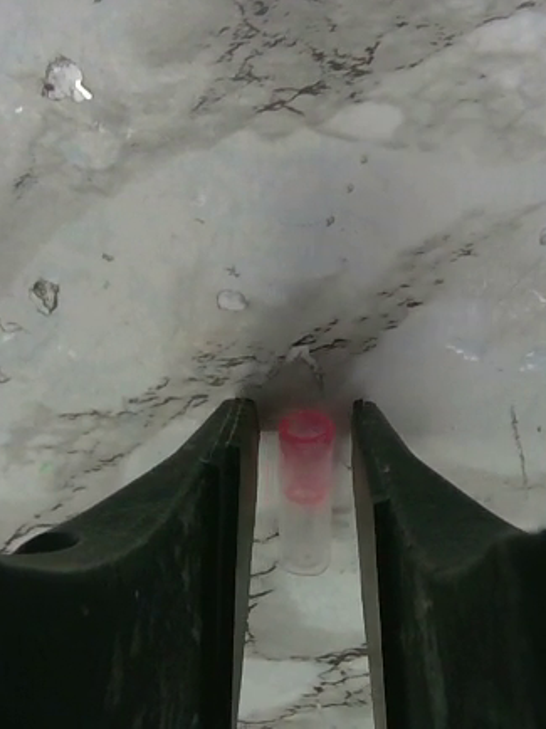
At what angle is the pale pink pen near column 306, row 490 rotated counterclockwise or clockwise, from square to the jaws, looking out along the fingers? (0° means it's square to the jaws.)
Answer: 3 degrees clockwise
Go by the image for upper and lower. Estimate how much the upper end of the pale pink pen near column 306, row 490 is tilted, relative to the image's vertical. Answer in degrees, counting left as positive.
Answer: -1
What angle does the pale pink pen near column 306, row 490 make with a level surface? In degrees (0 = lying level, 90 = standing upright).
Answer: 6 degrees
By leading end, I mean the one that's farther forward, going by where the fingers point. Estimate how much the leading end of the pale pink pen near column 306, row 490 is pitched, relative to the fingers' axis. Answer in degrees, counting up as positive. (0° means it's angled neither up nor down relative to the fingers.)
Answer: 70
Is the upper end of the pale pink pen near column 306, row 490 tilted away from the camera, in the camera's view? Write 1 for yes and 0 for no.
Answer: 0
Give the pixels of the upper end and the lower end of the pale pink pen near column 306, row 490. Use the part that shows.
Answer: column 307, row 410 and column 305, row 573
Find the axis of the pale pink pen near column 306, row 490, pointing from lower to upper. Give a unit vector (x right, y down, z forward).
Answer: x=-0.02, y=-0.84, z=-0.54
